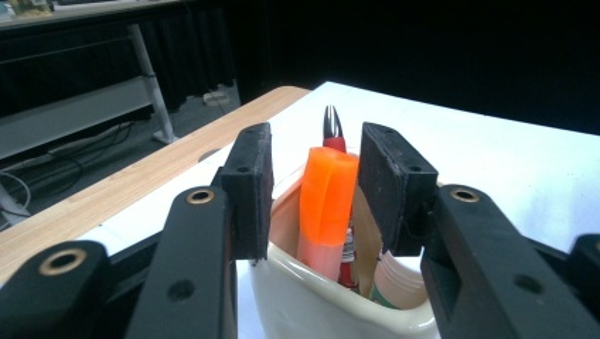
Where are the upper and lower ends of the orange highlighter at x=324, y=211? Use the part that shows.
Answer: x=332, y=148 and x=315, y=277
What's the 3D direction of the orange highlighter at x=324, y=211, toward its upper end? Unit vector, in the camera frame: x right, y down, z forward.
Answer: [0.10, -0.95, -0.30]
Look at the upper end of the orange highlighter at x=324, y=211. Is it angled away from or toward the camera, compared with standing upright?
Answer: Away.
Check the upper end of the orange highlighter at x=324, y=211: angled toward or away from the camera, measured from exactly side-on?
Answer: Toward.
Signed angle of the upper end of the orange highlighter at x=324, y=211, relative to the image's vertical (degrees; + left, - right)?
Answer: -8
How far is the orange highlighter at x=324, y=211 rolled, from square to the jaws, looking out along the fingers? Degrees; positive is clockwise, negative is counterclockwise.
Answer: 6
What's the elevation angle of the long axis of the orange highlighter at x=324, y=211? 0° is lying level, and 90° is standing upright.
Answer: 71 degrees.
